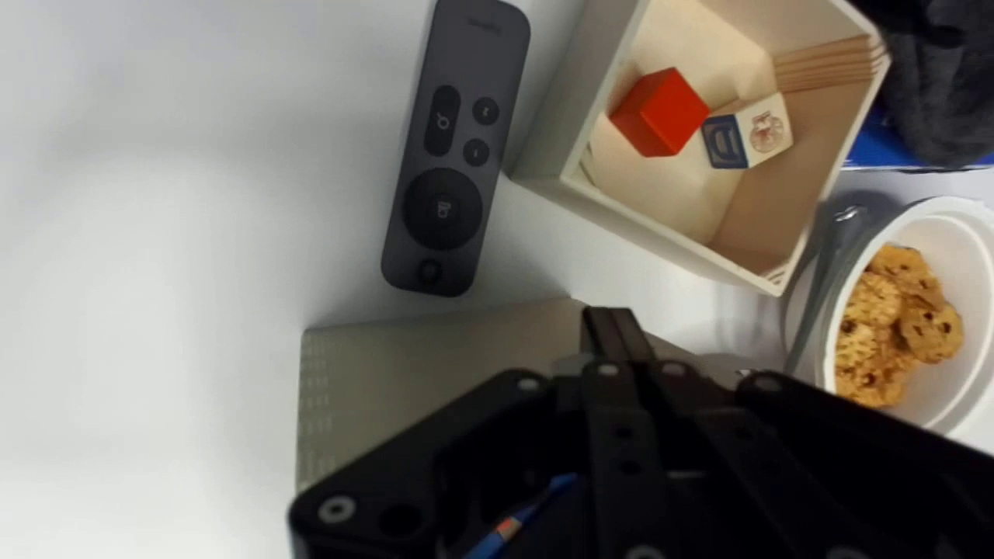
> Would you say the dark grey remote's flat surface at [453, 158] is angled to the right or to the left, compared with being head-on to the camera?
to the right
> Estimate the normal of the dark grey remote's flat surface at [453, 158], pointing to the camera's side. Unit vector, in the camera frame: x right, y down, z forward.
(0.27, 0.16, -0.95)
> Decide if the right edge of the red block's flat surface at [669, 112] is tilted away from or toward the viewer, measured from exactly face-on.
away from the viewer
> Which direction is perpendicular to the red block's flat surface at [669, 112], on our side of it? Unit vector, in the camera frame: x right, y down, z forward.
(0.27, 0.19, -0.94)
